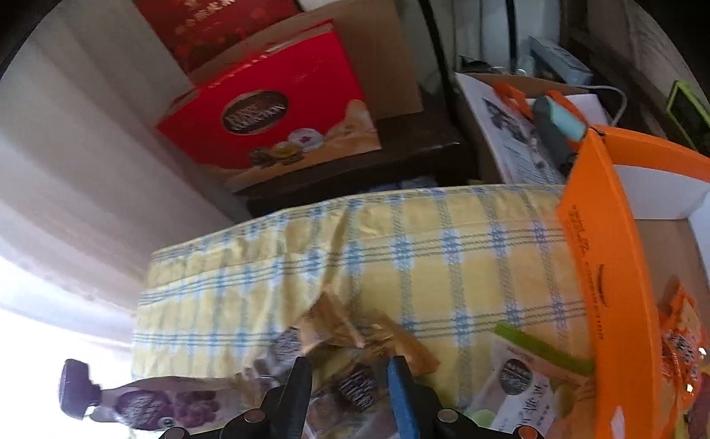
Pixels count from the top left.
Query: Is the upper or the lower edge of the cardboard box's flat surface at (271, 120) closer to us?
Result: Upper.
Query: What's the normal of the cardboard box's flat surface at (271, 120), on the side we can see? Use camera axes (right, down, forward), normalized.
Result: x=0.05, y=0.82, z=-0.57
